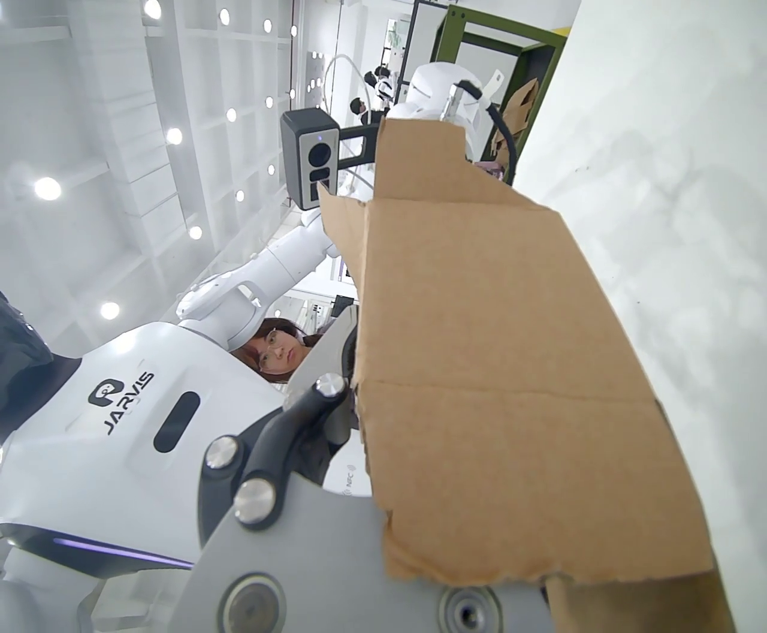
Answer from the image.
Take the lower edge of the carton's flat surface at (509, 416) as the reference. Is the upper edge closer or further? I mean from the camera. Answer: further
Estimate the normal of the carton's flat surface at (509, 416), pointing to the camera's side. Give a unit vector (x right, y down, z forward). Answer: (0.07, -0.59, -0.81)
